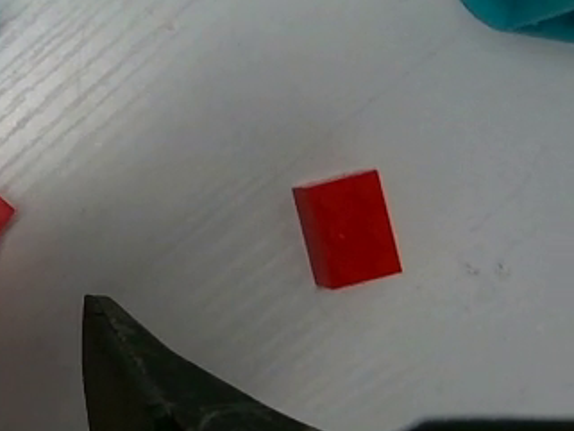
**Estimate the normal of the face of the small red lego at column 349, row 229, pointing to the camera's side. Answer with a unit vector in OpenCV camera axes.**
[0.30, 0.04, -0.95]

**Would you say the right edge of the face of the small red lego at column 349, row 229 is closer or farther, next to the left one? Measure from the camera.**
Farther

